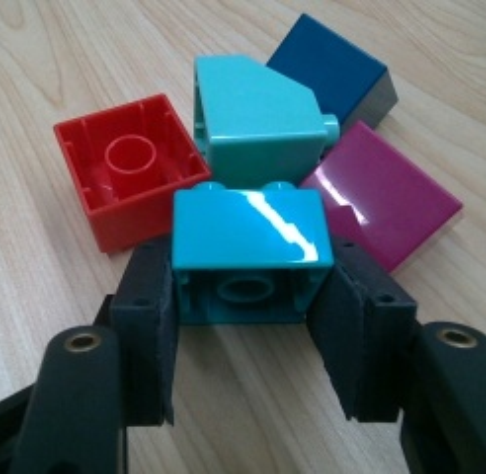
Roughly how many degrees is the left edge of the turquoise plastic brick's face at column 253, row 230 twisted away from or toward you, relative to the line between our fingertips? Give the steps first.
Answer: Normal (right, down, forward): [0.06, -0.42, -0.90]
Line between the fingertips: [1.00, 0.01, 0.09]
Result: 1 degree away.
